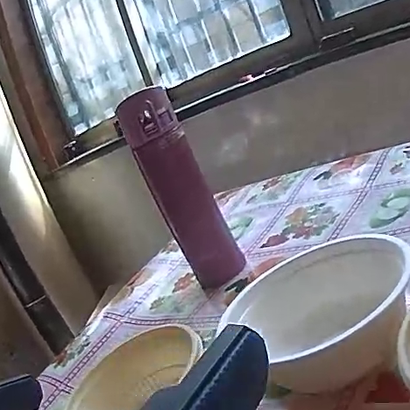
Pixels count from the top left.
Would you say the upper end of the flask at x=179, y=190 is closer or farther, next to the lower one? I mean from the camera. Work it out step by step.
Ends: upper x=132, y=93; lower x=233, y=282
Axis, lower to upper (right, down, forward): [-0.48, -0.84, -0.23]
Result: Closer

